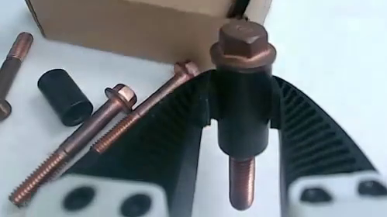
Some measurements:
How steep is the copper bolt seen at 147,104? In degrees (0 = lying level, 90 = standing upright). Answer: 5 degrees.
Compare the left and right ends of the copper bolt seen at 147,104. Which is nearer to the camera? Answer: The left end.
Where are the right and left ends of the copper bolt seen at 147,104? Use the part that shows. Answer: 194,63 and 94,151
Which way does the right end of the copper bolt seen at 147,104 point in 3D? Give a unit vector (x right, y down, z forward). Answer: x=0.66, y=-0.66, z=0.35
